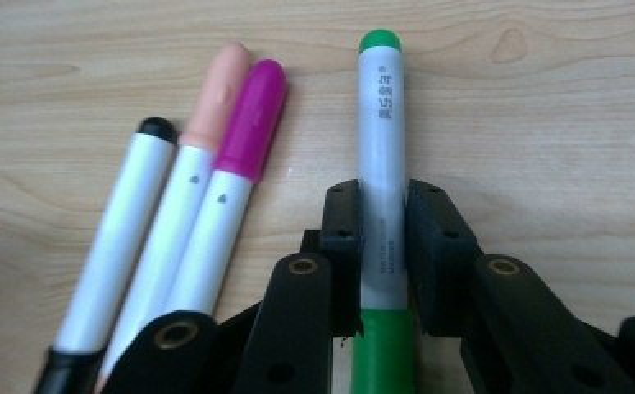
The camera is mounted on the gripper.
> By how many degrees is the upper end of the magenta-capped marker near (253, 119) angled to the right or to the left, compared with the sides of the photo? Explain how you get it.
Ends: upper (273, 60); lower (234, 176)
Result: 19° right.
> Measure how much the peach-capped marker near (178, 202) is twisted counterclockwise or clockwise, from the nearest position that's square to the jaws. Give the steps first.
Ends: upper (236, 42); lower (112, 387)
Axis, lower to upper (right, down, forward): (0.27, -0.95, 0.16)
Fingers: (0.07, -0.31, 0.95)
Result: 17° CW.
